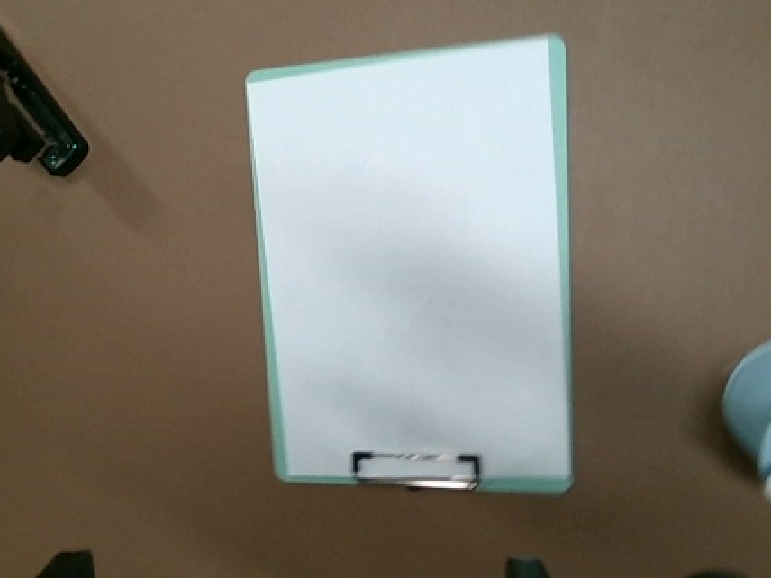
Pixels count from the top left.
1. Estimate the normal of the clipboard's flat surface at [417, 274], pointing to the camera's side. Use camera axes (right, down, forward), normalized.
[-0.22, 0.11, -0.97]
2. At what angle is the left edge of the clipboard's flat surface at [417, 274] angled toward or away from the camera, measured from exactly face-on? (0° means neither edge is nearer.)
Away by 10°
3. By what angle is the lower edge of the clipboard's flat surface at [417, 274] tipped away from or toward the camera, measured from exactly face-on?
Away by 5°
